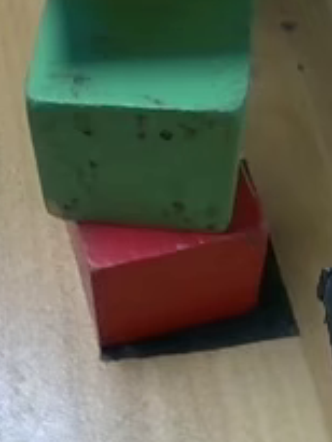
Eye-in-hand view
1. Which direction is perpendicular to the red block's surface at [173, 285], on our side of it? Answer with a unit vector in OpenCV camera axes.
x=0.30, y=0.79, z=-0.54
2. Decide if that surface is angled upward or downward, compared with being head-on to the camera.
down
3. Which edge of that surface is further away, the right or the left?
right
